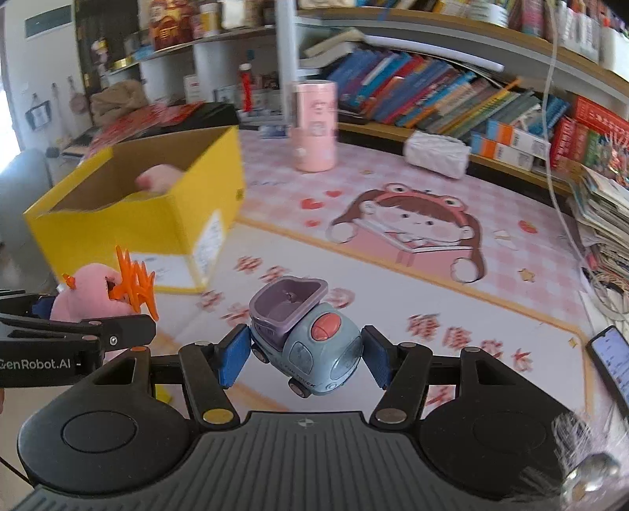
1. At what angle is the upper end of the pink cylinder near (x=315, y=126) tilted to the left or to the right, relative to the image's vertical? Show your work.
Ends: upper (x=317, y=80); lower (x=313, y=172)
Result: 3 deg to the right
